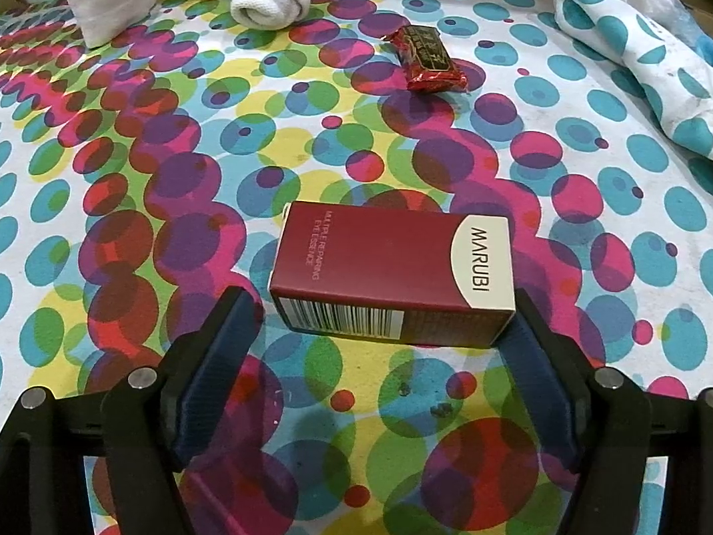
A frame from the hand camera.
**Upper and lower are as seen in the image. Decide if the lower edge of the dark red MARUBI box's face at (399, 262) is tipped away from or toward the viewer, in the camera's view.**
Toward.

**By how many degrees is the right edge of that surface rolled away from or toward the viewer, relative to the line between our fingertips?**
1° toward.

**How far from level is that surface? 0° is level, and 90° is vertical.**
1°.

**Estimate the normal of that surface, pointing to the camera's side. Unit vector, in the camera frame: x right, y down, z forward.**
[-0.05, -0.45, -0.89]

